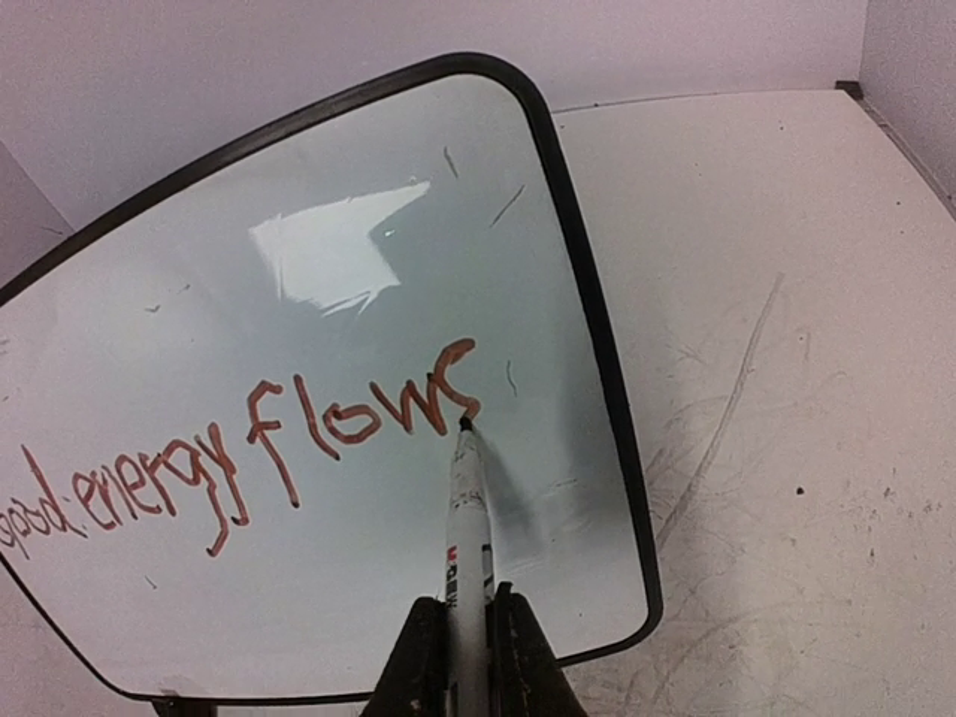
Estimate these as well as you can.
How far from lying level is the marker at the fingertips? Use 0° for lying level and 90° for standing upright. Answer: 31 degrees
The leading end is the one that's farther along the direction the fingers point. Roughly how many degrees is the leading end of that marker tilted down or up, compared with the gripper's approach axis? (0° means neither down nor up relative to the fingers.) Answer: down by 6 degrees
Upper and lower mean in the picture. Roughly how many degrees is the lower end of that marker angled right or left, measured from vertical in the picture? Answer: right by 1 degree
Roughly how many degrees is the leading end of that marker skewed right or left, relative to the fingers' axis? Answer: 0 degrees
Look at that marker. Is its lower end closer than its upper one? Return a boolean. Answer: true
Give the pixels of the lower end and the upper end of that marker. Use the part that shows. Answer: <469, 716> and <466, 417>
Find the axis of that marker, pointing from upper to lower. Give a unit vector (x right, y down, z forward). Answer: x=0.03, y=0.34, z=-0.94
